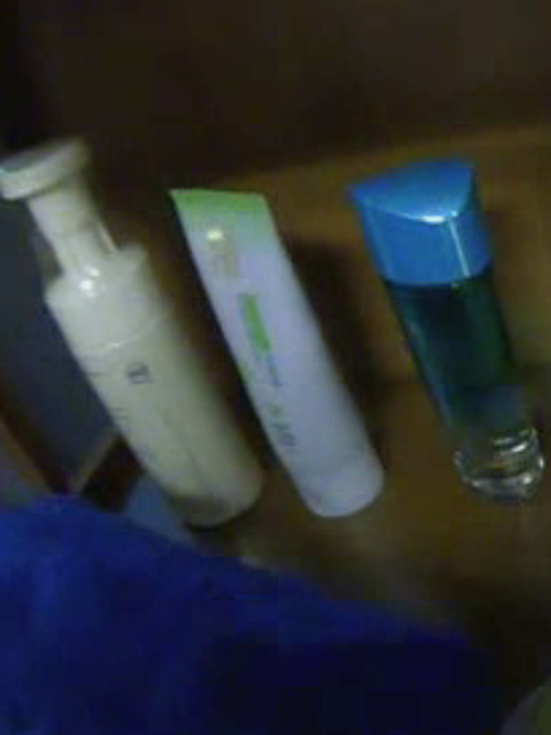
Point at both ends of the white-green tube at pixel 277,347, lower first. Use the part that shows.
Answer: 355,511 and 210,180
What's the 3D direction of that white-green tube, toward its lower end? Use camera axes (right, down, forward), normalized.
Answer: (0.35, 0.85, 0.40)
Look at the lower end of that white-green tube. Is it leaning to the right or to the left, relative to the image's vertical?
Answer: To the right.
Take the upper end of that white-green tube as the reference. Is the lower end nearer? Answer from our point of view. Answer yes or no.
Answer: No.
